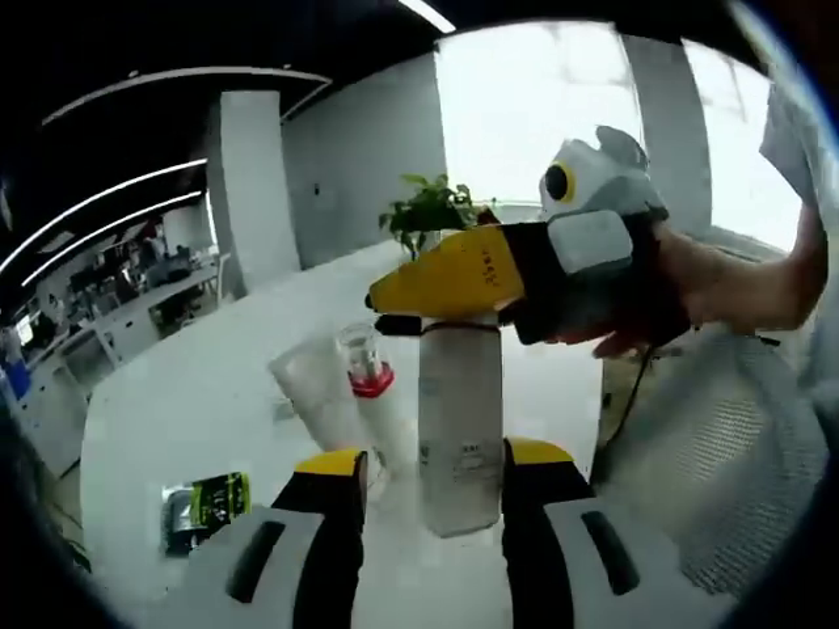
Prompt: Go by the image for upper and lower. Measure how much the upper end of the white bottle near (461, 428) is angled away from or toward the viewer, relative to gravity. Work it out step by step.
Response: Ends: upper (457, 319); lower (462, 536)
Axis, lower to upper (right, down, forward): x=-0.03, y=-0.97, z=0.24
Up: x=-0.11, y=-0.90, z=-0.42
Result: 39° away from the viewer

